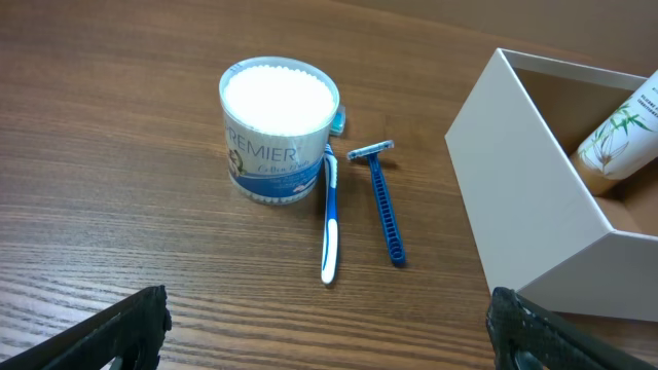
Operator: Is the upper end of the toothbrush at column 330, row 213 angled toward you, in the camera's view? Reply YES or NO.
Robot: NO
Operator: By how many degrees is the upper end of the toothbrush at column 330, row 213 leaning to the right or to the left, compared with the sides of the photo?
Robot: 0°
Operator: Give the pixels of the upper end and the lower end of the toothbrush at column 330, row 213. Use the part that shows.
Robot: column 331, row 144 and column 330, row 284
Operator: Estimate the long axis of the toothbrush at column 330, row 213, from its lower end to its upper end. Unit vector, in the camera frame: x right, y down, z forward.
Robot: (0.01, -0.79, 0.61)
